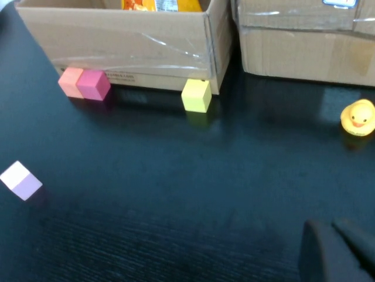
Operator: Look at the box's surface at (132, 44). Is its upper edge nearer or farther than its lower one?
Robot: nearer
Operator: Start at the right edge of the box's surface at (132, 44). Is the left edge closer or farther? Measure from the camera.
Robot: farther
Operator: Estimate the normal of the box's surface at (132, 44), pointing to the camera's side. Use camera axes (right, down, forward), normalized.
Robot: [-0.21, 0.84, -0.51]
